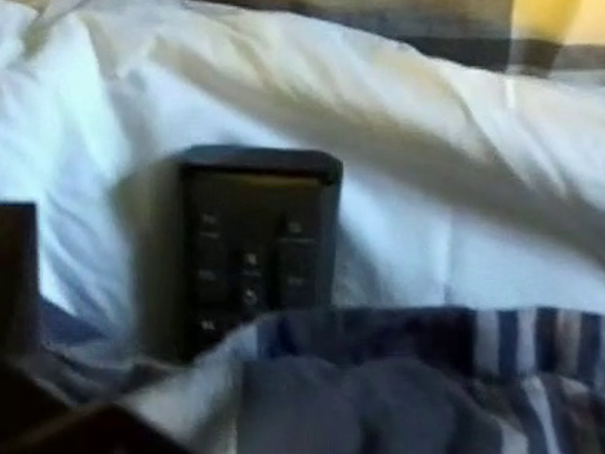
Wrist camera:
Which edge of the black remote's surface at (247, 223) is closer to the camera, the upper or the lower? Upper.
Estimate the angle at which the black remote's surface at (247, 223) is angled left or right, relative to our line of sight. 6° left.
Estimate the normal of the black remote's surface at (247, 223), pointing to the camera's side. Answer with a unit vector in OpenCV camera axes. (-0.05, 0.26, -0.97)
